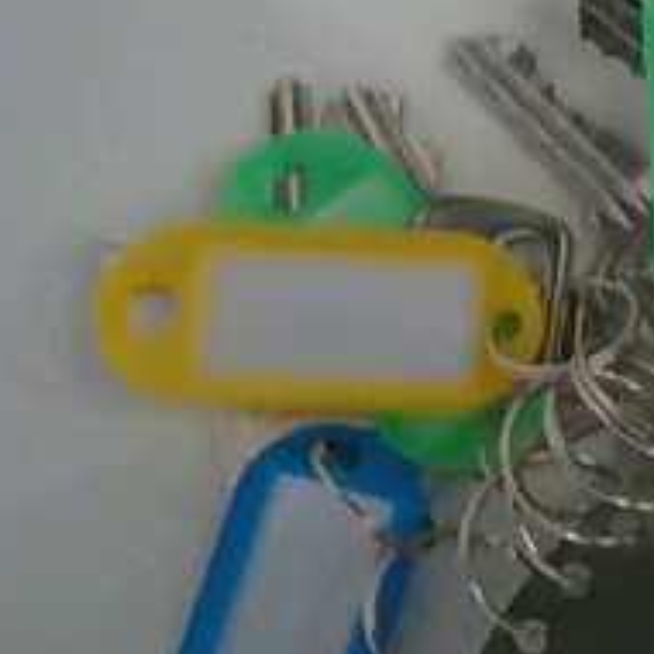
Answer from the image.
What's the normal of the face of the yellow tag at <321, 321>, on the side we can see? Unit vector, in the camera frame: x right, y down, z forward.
x=-0.34, y=-0.19, z=-0.92
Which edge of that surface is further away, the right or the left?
left
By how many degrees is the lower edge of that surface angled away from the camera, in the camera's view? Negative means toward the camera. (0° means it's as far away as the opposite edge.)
-12
